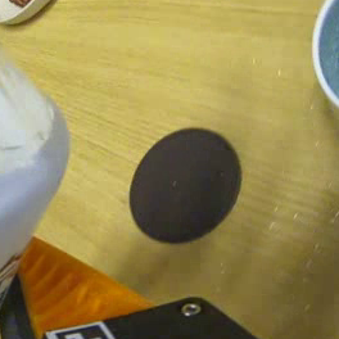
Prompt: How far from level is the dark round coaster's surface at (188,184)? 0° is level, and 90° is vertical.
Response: 1 deg

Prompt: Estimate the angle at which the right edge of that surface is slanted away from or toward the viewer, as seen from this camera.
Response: 27 deg toward the viewer

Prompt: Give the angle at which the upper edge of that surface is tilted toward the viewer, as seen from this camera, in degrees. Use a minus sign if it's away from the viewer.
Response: -9

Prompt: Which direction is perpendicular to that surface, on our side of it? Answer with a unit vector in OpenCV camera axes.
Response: (-0.48, -0.17, -0.86)

